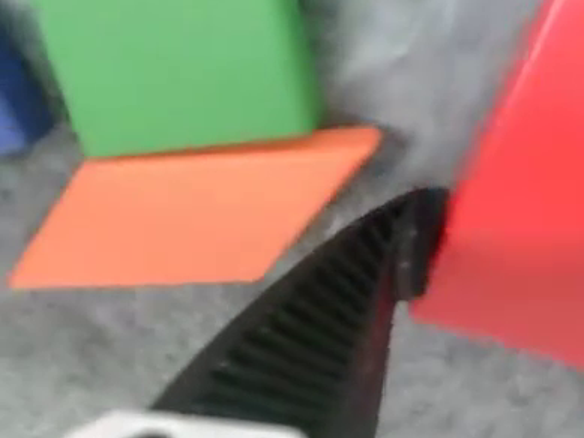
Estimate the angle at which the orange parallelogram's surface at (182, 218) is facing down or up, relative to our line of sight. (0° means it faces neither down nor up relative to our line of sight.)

Down by 40 degrees.

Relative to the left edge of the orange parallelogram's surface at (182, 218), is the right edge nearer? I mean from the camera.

Yes.

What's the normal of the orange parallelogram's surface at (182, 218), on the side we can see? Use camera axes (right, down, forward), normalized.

(-0.25, 0.61, -0.75)

